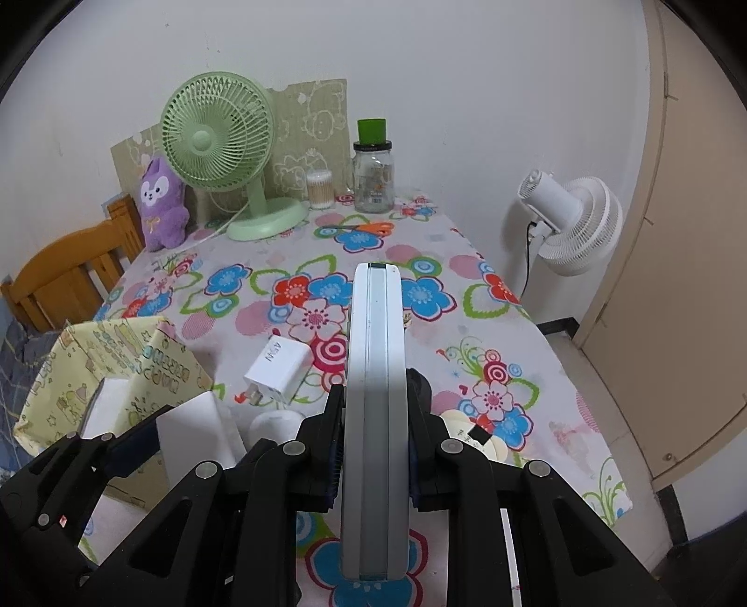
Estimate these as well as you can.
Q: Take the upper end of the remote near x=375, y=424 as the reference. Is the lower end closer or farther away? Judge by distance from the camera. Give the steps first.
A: Ends: lower x=373, y=581; upper x=376, y=263
Axis, upper to lower (right, down, forward): (-0.01, 0.78, -0.62)
Result: Closer.
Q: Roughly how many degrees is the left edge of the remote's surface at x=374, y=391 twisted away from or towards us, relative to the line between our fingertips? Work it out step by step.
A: Normal (right, down, forward): (0.02, -0.61, -0.79)
Line between the fingertips: (1.00, 0.00, 0.01)
Result: 0 deg.
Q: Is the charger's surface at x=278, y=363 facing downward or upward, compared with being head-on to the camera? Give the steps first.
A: Normal (right, down, forward): (-0.03, -0.75, -0.67)
Result: Upward.
